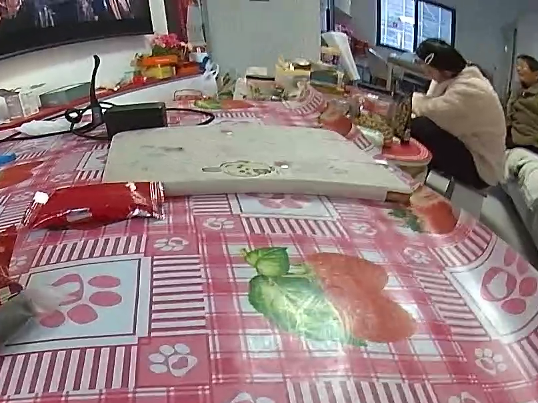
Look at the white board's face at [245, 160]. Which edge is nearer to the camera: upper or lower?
The lower edge.

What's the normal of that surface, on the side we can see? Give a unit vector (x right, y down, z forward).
x=0.07, y=-0.91, z=-0.40

